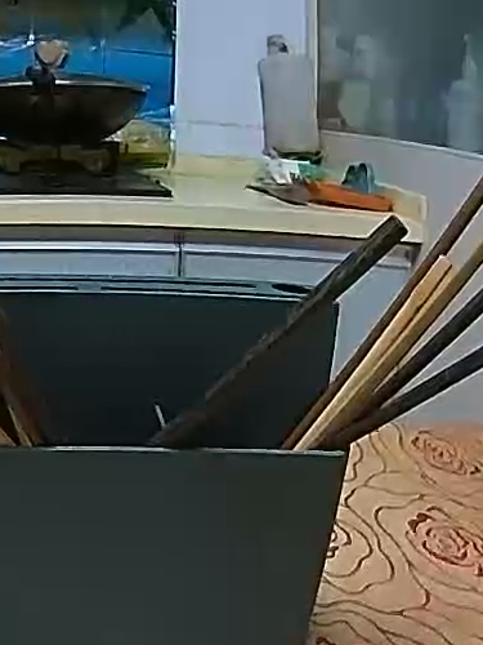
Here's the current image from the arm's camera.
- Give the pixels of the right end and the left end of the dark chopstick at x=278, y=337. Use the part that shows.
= x=400, y=219 and x=153, y=454
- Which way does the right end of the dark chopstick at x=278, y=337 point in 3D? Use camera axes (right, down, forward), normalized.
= (0.67, -0.65, -0.36)
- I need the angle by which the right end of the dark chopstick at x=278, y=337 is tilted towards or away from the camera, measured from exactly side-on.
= 21 degrees towards
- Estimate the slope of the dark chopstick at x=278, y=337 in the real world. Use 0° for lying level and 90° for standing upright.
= 52 degrees
